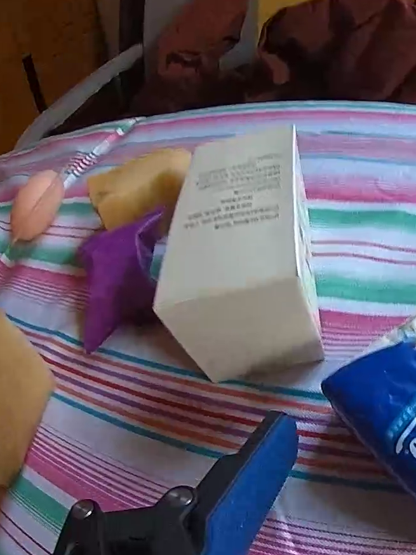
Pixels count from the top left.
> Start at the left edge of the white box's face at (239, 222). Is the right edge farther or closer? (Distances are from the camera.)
Closer
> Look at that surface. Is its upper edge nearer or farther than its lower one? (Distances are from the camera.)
Farther
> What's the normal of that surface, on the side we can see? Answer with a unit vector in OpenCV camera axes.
[-0.36, -0.63, -0.68]
